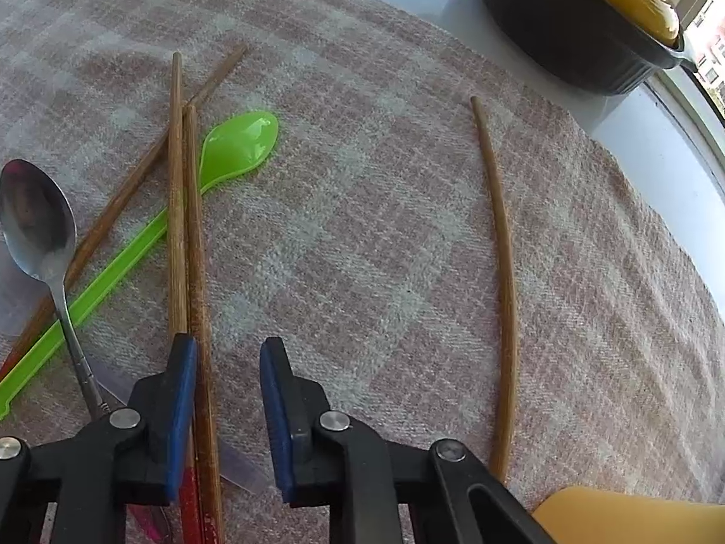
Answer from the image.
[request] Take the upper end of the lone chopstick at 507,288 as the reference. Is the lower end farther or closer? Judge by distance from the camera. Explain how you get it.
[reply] Ends: lower 495,483; upper 472,96
Axis, upper to lower (right, down, forward): x=0.01, y=0.97, z=-0.22
Result: Closer
